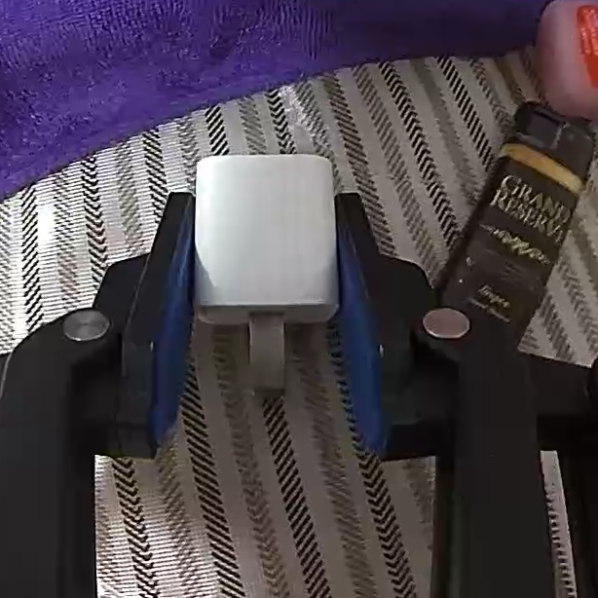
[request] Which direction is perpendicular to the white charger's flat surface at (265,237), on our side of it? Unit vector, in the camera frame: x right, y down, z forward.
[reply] x=0.12, y=-0.13, z=-0.98
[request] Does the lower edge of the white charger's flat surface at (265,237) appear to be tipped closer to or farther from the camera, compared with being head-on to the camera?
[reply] Closer
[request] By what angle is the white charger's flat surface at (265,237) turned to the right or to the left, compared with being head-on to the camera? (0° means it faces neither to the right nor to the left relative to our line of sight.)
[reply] Right by 4°
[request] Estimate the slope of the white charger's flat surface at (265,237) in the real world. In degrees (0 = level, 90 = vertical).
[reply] 8°
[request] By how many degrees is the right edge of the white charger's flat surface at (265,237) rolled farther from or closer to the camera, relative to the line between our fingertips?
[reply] Farther by 3°
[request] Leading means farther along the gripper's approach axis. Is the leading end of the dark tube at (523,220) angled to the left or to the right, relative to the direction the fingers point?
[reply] Right
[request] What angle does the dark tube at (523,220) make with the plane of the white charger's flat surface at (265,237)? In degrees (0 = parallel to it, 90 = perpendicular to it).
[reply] 4°
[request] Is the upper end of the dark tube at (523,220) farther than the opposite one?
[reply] Yep
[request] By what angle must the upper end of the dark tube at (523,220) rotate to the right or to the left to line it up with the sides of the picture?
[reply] Turn it left by 22°
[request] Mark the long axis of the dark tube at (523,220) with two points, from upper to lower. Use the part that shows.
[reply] (563,112) and (475,326)
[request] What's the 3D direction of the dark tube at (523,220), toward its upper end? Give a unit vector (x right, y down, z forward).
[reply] x=0.53, y=-0.82, z=0.24
